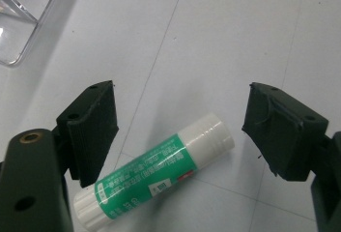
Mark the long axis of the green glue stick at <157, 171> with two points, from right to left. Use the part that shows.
<226, 128> and <78, 219>

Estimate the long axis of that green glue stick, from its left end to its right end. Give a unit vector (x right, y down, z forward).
[0.85, -0.52, 0.05]

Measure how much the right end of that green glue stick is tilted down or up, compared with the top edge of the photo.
32° up.

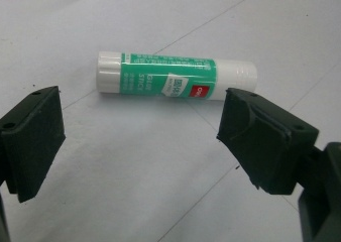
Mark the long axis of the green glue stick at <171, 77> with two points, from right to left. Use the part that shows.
<256, 81> and <96, 73>

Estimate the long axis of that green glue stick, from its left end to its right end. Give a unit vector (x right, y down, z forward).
[0.97, 0.05, 0.23]

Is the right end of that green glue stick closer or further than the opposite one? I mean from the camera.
Further.

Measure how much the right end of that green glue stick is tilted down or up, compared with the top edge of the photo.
3° down.

